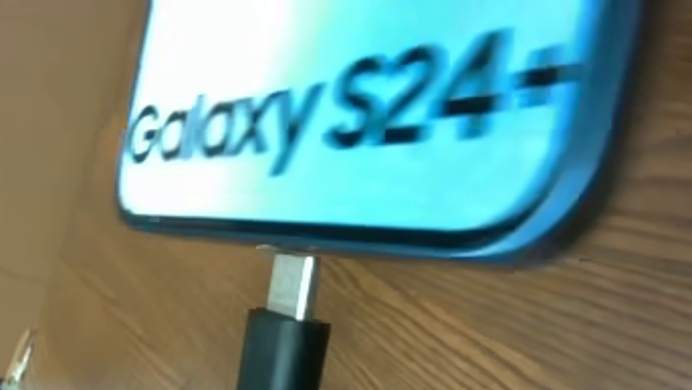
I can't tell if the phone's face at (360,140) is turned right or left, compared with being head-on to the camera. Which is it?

left

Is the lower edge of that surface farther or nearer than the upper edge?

nearer

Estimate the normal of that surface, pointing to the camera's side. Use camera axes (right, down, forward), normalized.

x=-0.68, y=-0.25, z=-0.69

